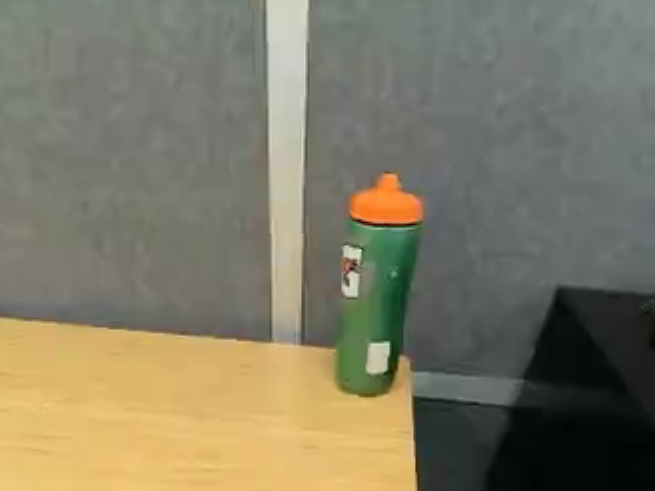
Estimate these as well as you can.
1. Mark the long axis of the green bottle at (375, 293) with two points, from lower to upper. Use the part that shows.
(362, 396) and (390, 172)
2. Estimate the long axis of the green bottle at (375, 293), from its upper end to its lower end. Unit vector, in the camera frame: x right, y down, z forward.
[-0.05, 0.97, 0.22]
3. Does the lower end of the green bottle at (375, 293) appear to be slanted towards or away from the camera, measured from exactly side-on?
away from the camera
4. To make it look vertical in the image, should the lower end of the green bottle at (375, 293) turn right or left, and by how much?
turn it 7° right
